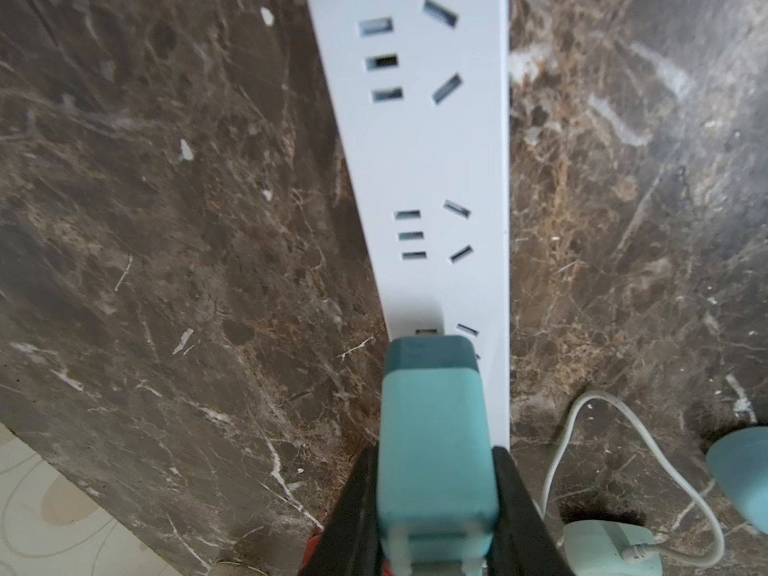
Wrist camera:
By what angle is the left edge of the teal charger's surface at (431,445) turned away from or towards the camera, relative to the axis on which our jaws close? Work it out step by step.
Normal (right, down, forward): [-0.11, -0.69, -0.72]
Line between the fingertips: [0.99, 0.00, -0.14]
Result: 1 degree away
